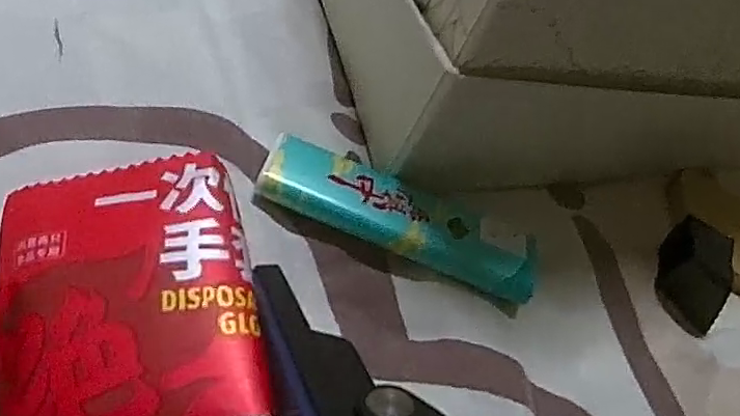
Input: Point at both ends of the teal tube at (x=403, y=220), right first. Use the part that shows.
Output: (x=537, y=281) and (x=265, y=159)
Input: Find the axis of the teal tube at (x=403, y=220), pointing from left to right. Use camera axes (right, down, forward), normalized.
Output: x=0.91, y=0.40, z=0.12
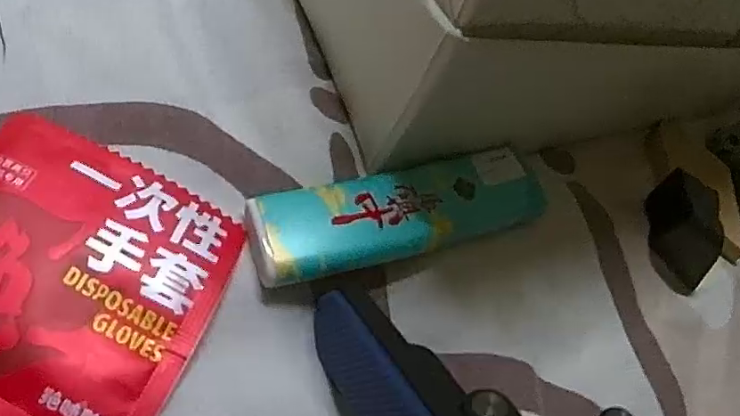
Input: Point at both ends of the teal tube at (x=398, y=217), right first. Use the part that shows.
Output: (x=542, y=177) and (x=250, y=249)
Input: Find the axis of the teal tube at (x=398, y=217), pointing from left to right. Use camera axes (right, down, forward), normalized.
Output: x=0.85, y=-0.17, z=0.50
